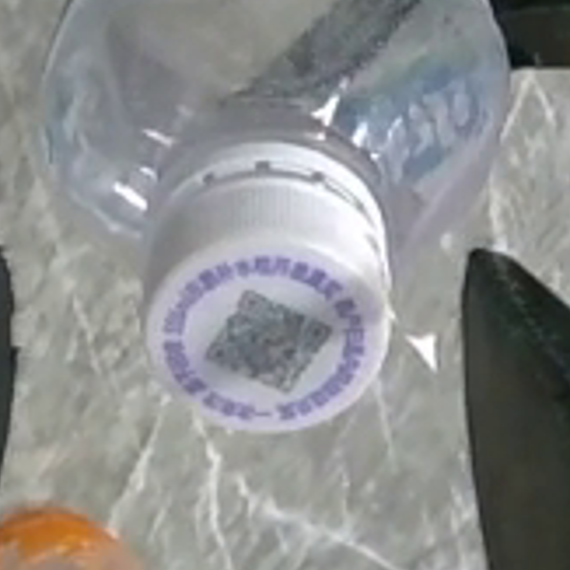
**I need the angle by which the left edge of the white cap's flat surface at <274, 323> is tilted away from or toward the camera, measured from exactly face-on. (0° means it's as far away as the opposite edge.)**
toward the camera by 4°

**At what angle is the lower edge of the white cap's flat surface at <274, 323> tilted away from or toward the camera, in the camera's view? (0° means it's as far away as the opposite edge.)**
away from the camera by 39°

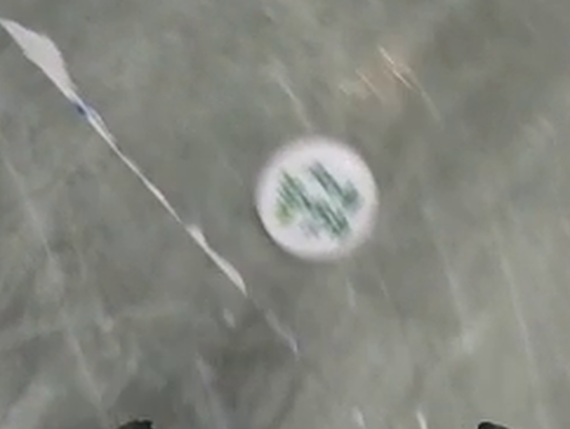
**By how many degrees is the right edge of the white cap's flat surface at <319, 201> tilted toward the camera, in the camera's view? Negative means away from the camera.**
-7

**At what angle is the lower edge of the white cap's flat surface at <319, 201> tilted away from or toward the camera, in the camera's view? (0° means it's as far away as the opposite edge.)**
away from the camera by 10°

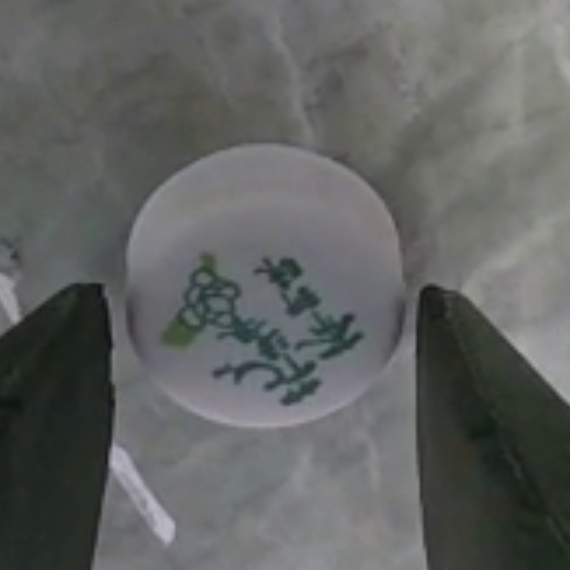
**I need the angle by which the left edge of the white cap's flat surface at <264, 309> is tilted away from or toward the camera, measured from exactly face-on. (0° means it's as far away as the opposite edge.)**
toward the camera by 2°

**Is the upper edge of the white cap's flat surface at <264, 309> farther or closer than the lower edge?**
closer

